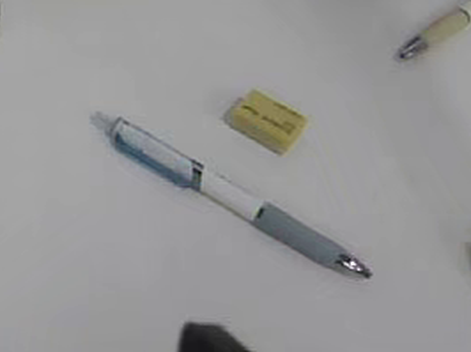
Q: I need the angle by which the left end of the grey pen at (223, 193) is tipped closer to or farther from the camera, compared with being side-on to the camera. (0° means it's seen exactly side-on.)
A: Farther by 7 deg.
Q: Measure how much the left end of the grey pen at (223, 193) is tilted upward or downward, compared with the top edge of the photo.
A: Up by 30 deg.
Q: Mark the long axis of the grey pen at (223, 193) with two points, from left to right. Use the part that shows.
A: (92, 118) and (369, 277)
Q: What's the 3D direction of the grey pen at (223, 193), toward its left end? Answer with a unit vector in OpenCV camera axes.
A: x=-0.86, y=-0.50, z=0.12
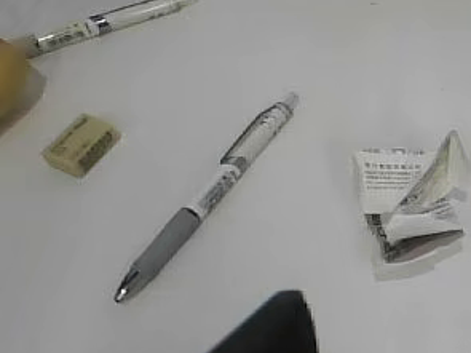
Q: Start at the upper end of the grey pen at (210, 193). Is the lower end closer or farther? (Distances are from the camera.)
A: Closer.
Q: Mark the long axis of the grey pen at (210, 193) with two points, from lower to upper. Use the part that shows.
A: (118, 302) and (294, 93)
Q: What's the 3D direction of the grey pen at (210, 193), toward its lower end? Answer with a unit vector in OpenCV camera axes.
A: x=-0.55, y=0.72, z=-0.43
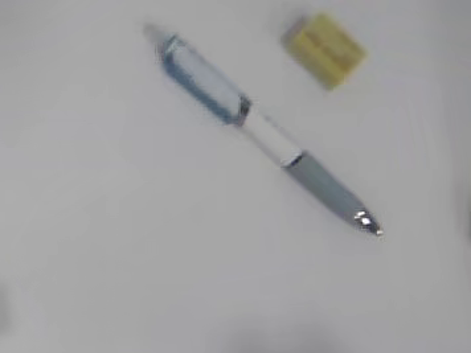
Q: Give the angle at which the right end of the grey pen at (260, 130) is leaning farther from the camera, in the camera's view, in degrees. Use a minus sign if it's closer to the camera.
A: 5
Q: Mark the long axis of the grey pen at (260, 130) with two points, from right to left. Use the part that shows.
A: (381, 234) and (143, 30)
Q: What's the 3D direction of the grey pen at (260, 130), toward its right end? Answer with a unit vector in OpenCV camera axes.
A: x=0.74, y=0.66, z=0.11
